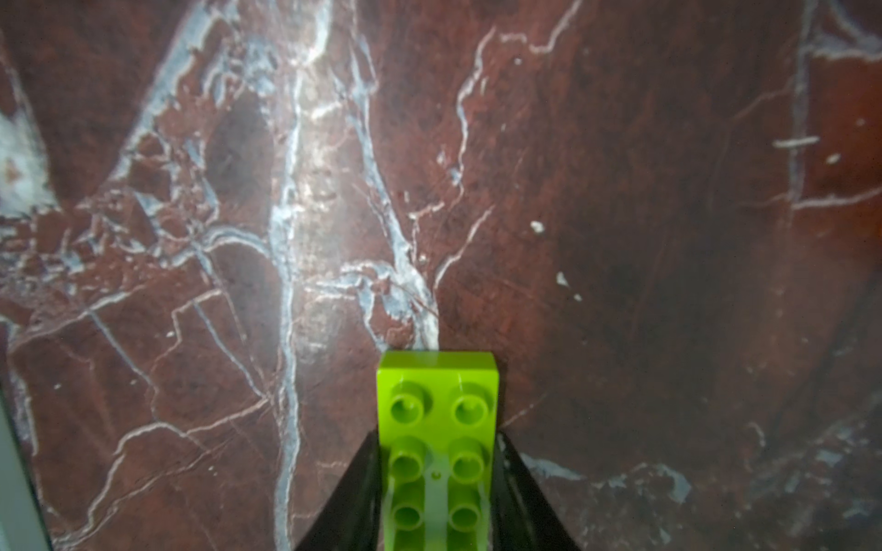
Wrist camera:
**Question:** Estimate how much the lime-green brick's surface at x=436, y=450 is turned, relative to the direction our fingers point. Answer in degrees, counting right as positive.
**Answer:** 0

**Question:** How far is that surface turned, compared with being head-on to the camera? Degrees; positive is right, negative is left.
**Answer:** 0

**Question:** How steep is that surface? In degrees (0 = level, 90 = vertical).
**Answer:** 5 deg

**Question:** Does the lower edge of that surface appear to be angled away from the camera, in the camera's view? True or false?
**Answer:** true

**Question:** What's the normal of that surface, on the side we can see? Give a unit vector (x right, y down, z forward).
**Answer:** [0.02, 0.20, -0.98]

